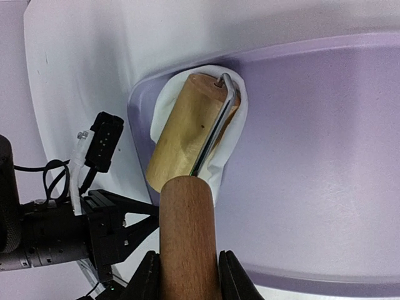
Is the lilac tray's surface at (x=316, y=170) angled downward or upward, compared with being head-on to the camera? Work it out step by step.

Normal (right, down, forward): (-0.49, 0.32, -0.81)
Result: Down

